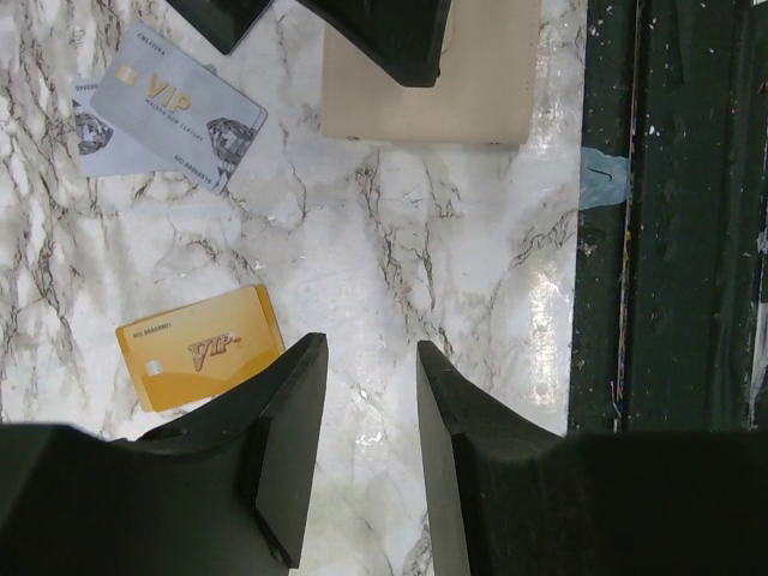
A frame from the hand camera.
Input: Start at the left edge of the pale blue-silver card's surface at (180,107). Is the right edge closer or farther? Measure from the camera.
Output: Closer.
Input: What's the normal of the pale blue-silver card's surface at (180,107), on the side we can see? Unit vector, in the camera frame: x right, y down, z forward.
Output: (-0.10, 0.11, -0.99)
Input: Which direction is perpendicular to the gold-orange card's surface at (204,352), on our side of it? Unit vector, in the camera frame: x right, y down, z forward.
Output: (-0.10, 0.10, -0.99)
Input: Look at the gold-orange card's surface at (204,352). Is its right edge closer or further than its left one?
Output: Closer.
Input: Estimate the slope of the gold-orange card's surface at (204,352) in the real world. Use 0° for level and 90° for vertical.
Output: 0 degrees.
